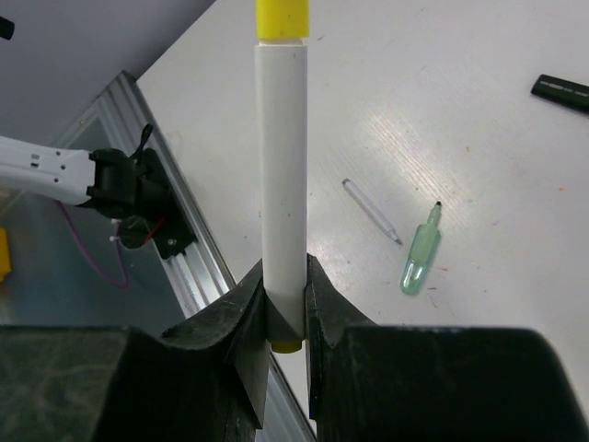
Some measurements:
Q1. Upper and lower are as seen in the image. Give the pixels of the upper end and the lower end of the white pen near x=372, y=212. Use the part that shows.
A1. x=343, y=179 and x=402, y=244

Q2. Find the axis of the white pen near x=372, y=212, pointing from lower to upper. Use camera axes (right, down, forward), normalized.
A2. [-0.56, -0.73, 0.39]

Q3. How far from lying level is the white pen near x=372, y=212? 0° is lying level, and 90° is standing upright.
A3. 0°.

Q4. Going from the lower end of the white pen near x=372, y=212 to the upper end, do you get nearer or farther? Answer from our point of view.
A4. Farther.

